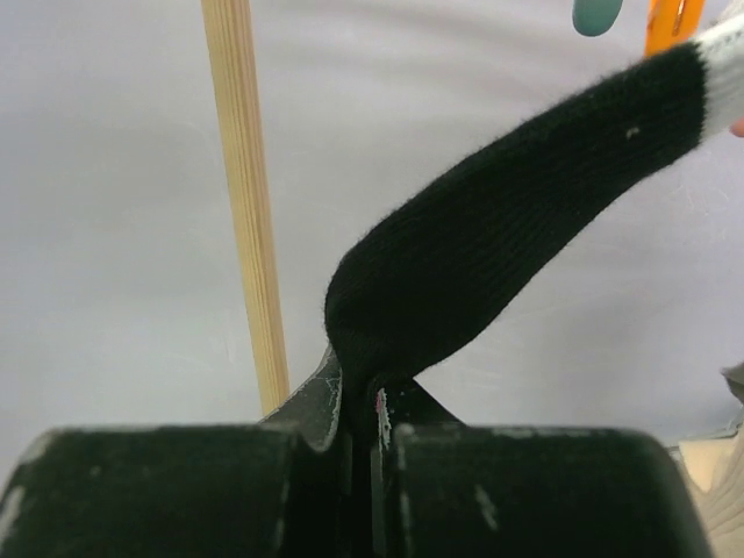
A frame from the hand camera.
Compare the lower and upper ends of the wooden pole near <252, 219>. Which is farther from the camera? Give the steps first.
Ends: lower <277, 412>; upper <224, 0>
Axis, upper to lower (right, down, forward): [-0.01, 0.87, 0.50]
Result: Lower.
